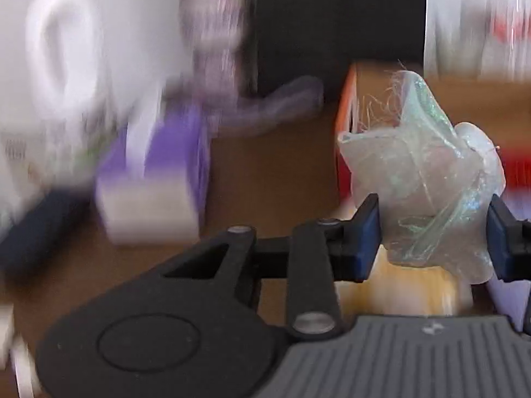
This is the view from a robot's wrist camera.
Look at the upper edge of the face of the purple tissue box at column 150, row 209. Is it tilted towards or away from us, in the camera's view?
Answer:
Towards.
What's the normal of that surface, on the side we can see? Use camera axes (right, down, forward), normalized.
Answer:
[0.03, 0.59, -0.81]
